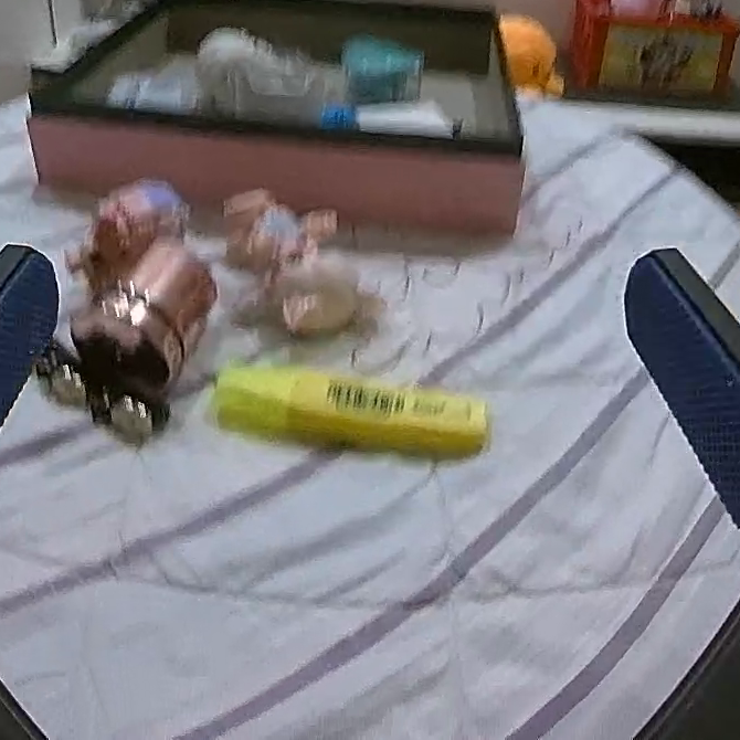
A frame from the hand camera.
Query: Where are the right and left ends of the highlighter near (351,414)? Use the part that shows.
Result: (489,429) and (214,391)
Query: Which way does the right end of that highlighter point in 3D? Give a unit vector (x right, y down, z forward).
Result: x=0.99, y=0.14, z=-0.05
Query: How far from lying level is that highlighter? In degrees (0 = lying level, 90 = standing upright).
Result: 1 deg
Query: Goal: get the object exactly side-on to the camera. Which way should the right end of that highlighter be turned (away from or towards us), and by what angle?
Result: turn it 4 deg away from us
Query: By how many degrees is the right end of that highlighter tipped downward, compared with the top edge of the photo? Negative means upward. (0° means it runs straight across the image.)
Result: 8
